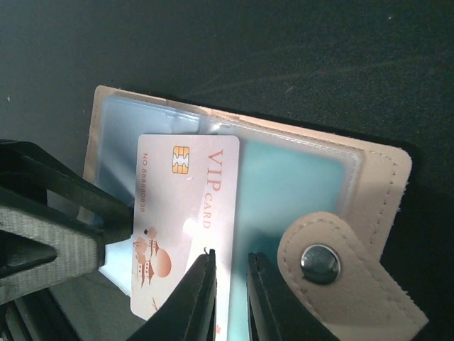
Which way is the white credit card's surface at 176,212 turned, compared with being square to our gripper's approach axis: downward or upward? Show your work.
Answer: Normal (right, down, forward): x=-0.54, y=-0.02, z=-0.84
Fingers: x=0.01, y=-0.43, z=0.90
Result: Up.
